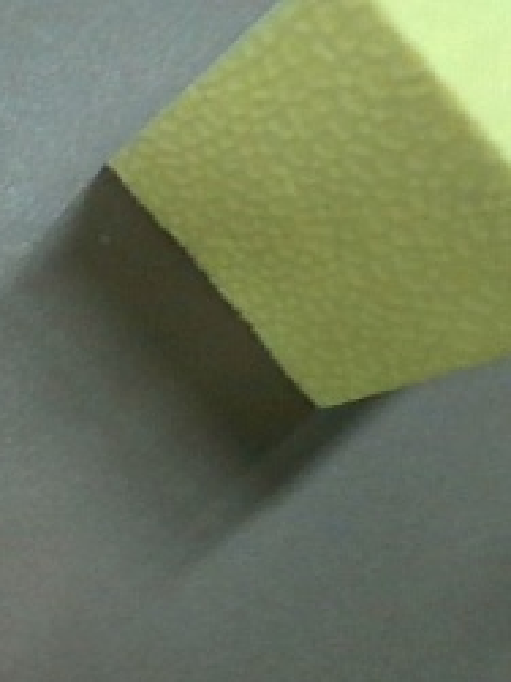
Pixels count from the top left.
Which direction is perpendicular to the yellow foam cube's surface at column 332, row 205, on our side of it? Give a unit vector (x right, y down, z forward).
x=-0.59, y=0.62, z=-0.52
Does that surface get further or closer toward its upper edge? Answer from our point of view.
closer
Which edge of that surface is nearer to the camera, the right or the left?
the right edge
